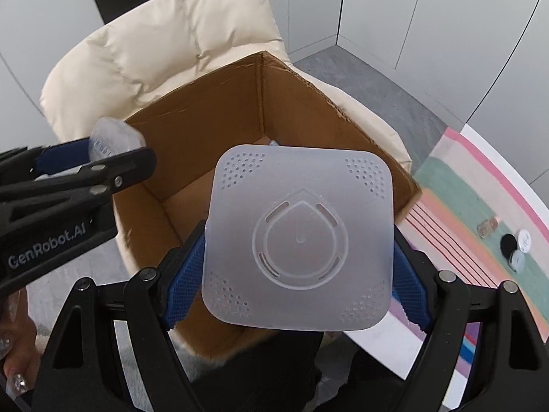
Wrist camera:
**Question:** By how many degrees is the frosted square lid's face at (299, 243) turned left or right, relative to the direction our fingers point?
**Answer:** 0°

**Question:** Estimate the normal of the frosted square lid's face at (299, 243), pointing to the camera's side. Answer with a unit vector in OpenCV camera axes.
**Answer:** [-0.08, -0.11, -0.99]

